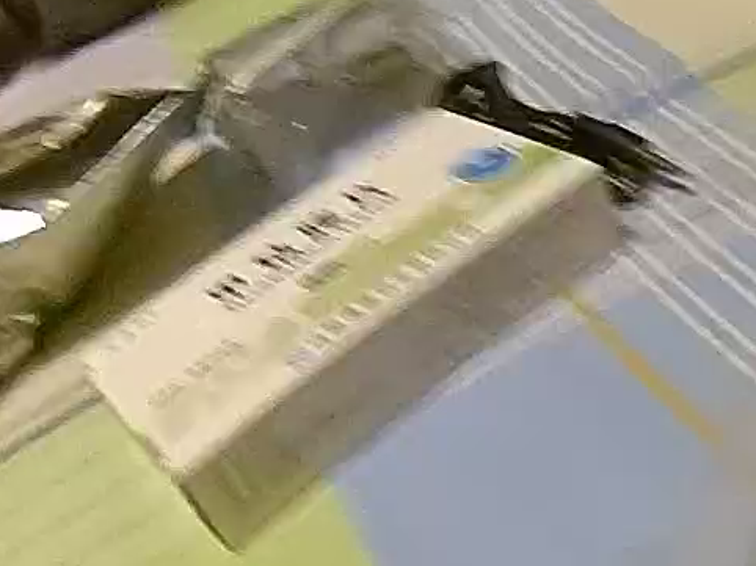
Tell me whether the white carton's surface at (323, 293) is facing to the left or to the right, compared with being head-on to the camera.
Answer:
left
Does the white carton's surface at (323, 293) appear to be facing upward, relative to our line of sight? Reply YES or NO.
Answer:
YES
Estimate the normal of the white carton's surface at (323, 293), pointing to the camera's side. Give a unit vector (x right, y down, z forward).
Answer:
(-0.36, -0.78, -0.52)
